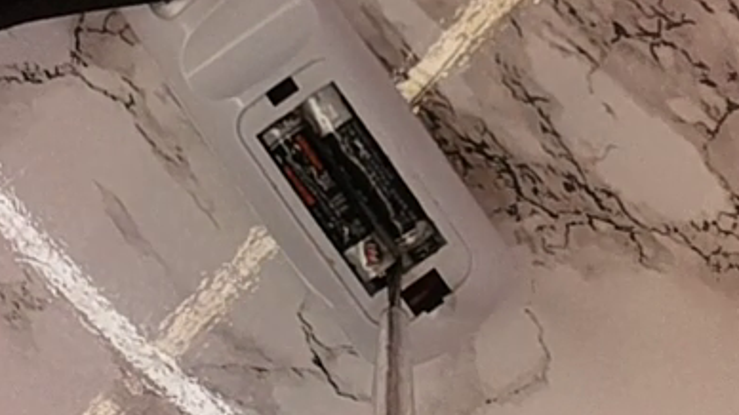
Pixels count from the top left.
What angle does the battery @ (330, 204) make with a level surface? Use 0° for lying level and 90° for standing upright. 0°.
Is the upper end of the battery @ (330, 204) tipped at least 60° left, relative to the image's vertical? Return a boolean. False
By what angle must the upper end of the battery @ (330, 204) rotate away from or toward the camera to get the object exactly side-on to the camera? Turn it away from the camera by 3°.
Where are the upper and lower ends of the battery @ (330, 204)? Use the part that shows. (274, 124) and (387, 283)
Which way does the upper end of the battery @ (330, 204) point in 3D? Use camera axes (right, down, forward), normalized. x=-0.57, y=-0.81, z=-0.10
